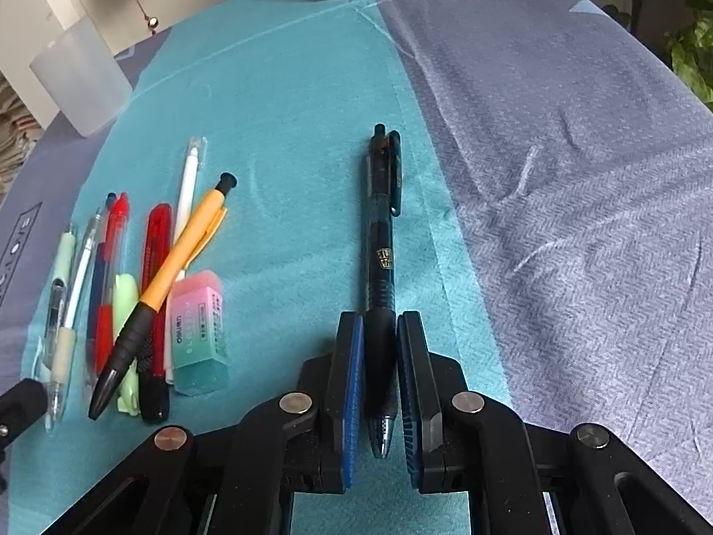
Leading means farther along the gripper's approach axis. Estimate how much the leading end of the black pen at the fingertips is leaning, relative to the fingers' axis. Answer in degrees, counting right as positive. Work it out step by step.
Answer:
Ends: upper column 383, row 123; lower column 379, row 457
Axis, lower to upper (right, down, forward): x=0.05, y=-0.84, z=0.53
Fingers: x=0.05, y=-0.37, z=0.93
Result: 1
